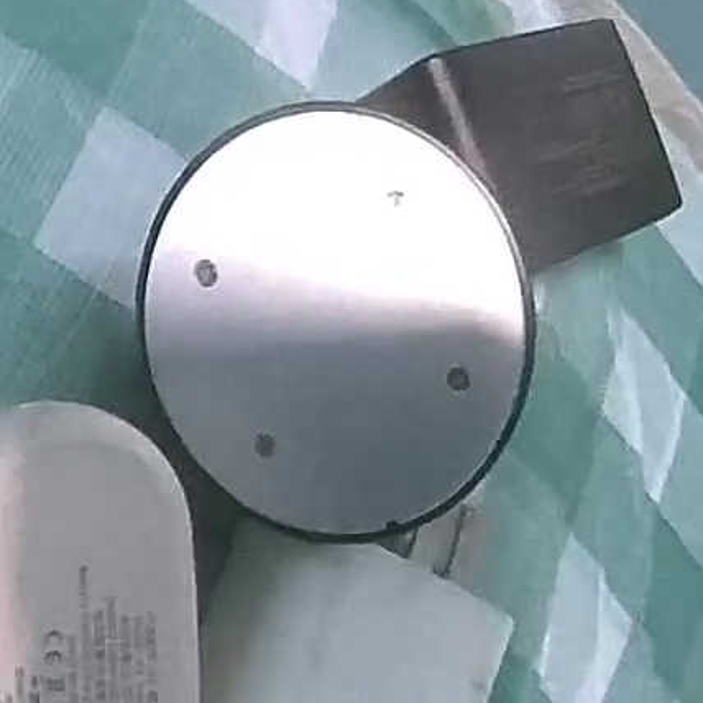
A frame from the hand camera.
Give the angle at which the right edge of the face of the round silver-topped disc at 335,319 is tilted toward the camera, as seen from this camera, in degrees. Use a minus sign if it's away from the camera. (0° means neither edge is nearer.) 5
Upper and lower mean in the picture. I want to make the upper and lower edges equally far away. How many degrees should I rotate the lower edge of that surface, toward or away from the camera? turn it toward the camera by 2 deg
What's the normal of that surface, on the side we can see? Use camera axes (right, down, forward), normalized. x=-0.07, y=0.06, z=-1.00
